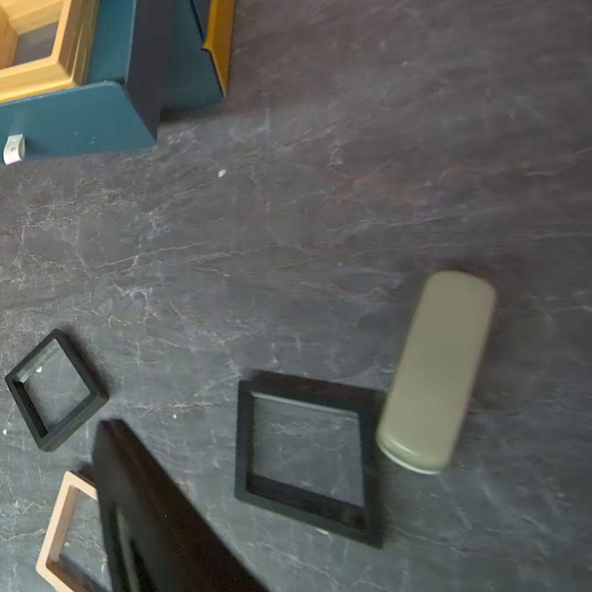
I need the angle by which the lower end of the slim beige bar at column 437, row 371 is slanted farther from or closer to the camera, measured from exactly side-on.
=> 17 degrees closer
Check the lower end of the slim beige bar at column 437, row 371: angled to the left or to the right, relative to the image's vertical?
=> left
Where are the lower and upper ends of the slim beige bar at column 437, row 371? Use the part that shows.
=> column 412, row 470 and column 462, row 272
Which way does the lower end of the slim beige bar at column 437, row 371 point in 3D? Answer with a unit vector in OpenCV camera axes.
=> x=-0.31, y=0.90, z=-0.32
